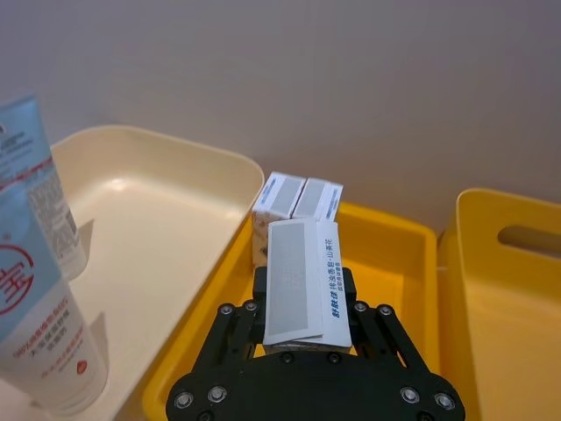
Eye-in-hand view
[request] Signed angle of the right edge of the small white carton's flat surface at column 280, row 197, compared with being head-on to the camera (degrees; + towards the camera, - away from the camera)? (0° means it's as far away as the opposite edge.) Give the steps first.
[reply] Normal (right, down, forward): (0.01, -0.75, -0.66)
Result: -1
